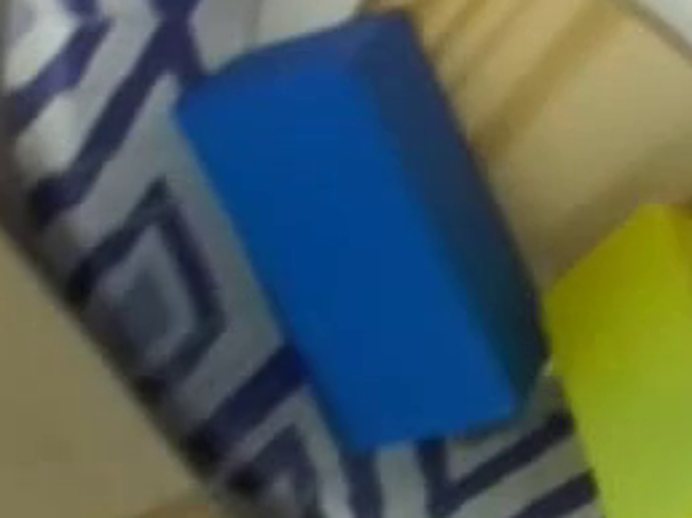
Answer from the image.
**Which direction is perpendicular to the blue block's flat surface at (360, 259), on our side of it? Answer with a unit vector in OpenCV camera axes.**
(-0.29, 0.36, -0.89)

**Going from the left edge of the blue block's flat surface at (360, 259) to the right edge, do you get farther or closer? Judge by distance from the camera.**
Closer.

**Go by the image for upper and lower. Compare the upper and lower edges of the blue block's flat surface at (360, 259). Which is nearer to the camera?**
Upper.

